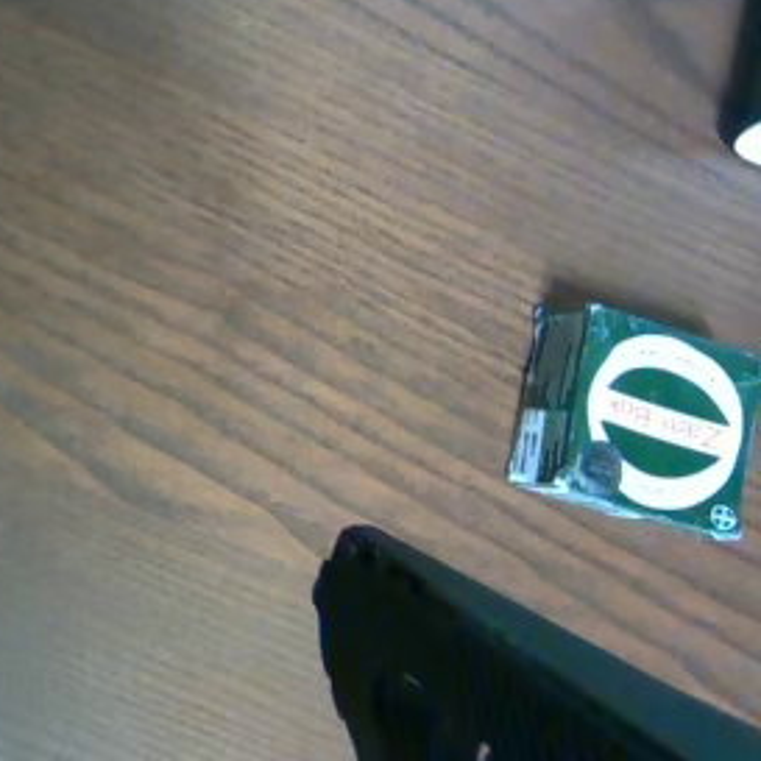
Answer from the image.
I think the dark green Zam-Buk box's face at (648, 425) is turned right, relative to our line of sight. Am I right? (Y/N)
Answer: Y
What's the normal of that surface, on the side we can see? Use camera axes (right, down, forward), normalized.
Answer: (0.56, 0.00, -0.83)
